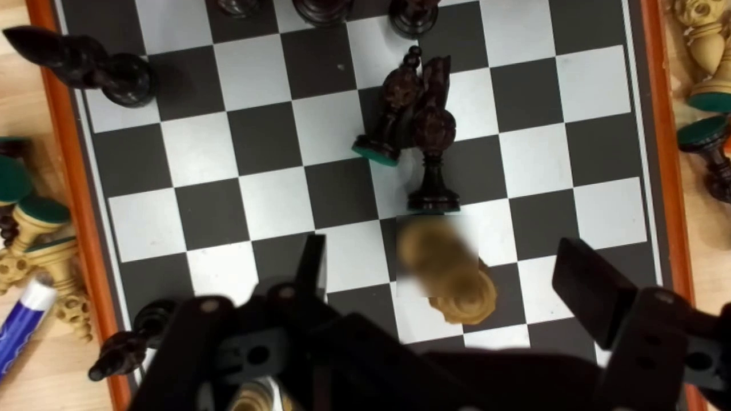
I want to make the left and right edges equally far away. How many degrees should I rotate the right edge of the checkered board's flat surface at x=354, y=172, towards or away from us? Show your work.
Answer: Normal (right, down, forward): (0.01, 0.08, -1.00)
Result: turn it 1° away from us
